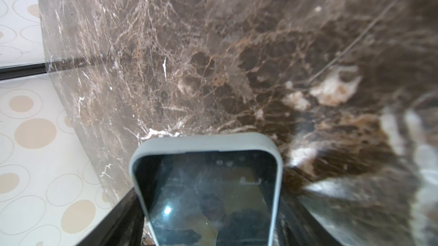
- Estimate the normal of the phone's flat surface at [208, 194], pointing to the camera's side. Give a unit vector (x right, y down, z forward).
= x=-0.01, y=0.46, z=-0.89
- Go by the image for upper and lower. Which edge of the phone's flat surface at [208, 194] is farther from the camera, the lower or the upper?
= lower
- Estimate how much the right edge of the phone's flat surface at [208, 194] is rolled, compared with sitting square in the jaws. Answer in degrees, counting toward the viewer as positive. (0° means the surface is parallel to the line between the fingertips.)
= 4
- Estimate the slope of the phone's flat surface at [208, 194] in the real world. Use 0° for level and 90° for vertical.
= 35°
